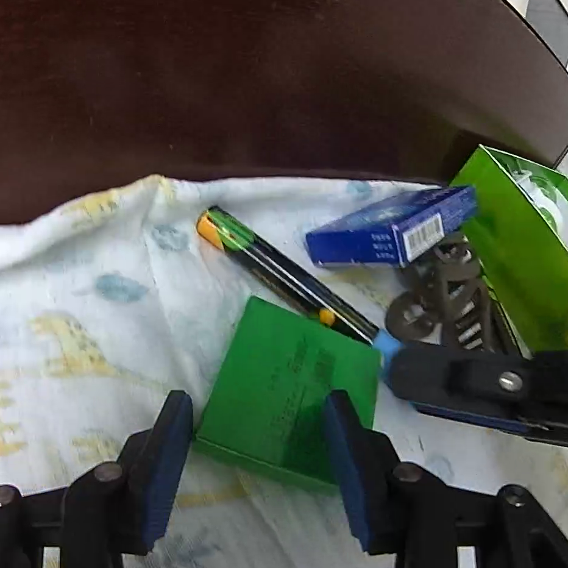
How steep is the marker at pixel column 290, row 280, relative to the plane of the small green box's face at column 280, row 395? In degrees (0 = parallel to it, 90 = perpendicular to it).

1 degree

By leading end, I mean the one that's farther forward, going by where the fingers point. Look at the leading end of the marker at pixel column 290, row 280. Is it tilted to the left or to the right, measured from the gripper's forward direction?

Left

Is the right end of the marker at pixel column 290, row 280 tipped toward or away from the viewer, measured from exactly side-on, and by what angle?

Toward by 8 degrees

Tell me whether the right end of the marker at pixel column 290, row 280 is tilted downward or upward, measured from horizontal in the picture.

Down

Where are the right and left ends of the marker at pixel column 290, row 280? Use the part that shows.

column 379, row 347 and column 200, row 216

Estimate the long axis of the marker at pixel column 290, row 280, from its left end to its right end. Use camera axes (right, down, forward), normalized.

x=0.80, y=0.59, z=-0.13

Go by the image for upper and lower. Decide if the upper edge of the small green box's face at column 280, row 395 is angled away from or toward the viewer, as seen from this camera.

Away

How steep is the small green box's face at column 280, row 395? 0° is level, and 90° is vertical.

1 degree

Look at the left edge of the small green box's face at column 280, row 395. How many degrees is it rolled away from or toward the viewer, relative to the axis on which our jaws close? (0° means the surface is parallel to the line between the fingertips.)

Toward by 16 degrees

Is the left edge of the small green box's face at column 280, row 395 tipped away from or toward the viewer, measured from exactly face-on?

Toward

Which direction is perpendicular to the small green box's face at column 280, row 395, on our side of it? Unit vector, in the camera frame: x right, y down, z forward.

x=0.33, y=-0.60, z=-0.73

